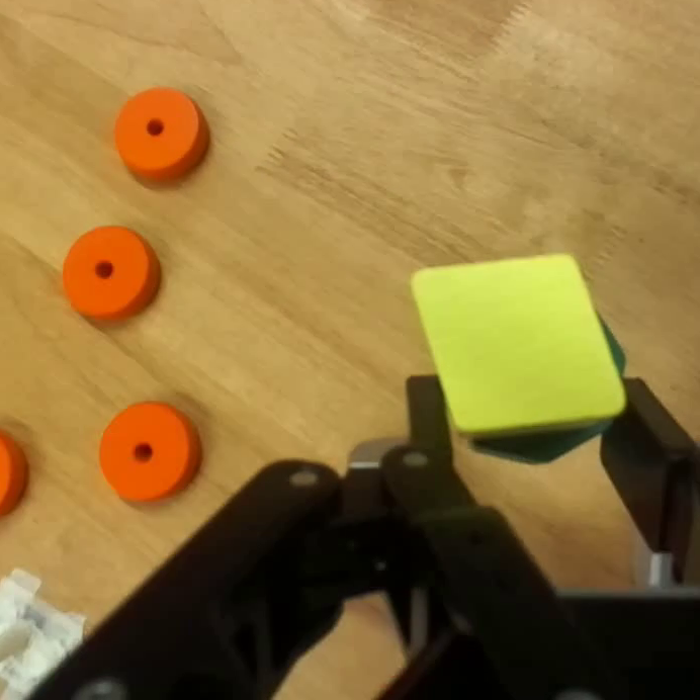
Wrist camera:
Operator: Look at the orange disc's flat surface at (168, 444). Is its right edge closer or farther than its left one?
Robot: Closer
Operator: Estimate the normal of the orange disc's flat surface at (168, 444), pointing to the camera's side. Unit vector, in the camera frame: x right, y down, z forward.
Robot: [-0.16, -0.13, -0.98]
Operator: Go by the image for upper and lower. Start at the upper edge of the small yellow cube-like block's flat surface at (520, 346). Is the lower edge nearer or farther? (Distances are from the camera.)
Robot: Nearer
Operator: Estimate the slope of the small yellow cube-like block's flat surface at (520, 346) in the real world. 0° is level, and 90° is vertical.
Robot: 17°
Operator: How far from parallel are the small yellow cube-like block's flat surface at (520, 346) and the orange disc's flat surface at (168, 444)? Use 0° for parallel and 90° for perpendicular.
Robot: 17°
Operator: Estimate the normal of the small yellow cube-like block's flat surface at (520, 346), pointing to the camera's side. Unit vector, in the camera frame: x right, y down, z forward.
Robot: [-0.10, -0.41, -0.90]
